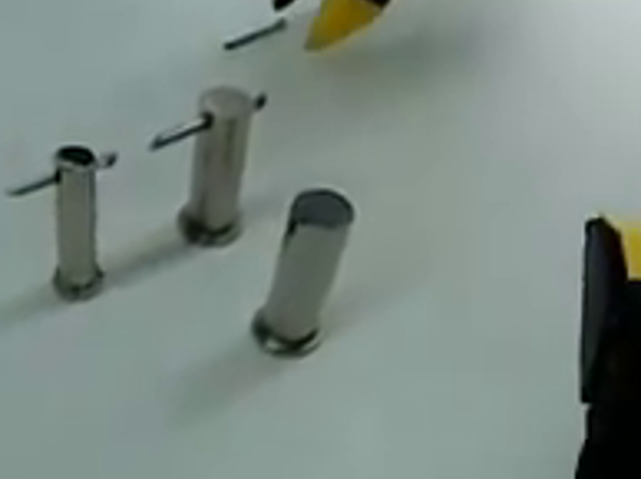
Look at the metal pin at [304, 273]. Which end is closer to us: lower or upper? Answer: upper
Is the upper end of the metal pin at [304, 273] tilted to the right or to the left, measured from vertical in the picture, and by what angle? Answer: right by 17 degrees
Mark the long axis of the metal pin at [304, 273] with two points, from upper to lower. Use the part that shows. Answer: [328, 190] and [279, 356]
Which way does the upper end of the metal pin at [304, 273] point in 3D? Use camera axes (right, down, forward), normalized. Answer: (0.19, -0.71, -0.68)
